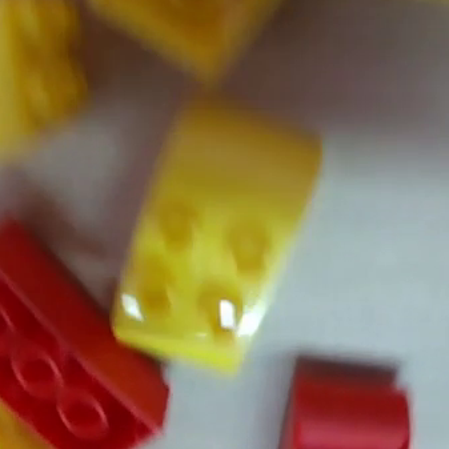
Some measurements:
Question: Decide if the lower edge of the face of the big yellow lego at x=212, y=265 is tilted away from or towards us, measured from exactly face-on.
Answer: away from us

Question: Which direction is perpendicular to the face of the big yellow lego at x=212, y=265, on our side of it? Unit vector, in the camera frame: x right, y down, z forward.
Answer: [-0.07, 0.29, -0.95]

